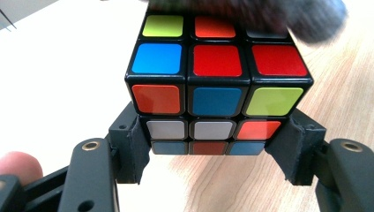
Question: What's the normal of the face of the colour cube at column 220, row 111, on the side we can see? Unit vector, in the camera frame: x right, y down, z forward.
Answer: x=-0.02, y=0.77, z=-0.63

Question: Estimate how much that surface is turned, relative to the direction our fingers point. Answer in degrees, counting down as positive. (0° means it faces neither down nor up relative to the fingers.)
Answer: 32

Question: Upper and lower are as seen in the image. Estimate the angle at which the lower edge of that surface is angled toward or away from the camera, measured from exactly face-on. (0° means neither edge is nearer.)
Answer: away from the camera by 53°

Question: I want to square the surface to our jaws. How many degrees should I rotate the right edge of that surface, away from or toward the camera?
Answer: turn it away from the camera by 1°

